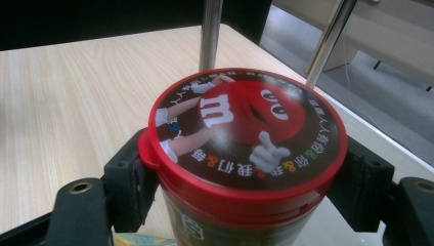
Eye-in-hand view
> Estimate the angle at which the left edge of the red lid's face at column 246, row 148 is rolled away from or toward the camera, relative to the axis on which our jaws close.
2° toward
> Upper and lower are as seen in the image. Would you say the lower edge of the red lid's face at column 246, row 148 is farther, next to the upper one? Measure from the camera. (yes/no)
No
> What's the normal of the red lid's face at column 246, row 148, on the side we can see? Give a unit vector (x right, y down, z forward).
(0.05, -0.71, -0.70)
